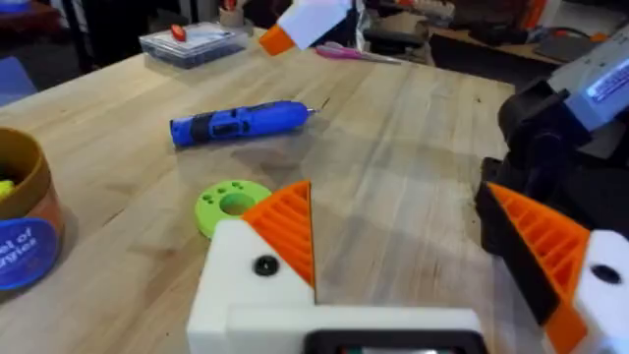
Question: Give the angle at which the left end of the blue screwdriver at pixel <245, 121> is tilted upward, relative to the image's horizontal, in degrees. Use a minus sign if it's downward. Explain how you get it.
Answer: Ends: left <171, 134>; right <315, 110>
Result: -10

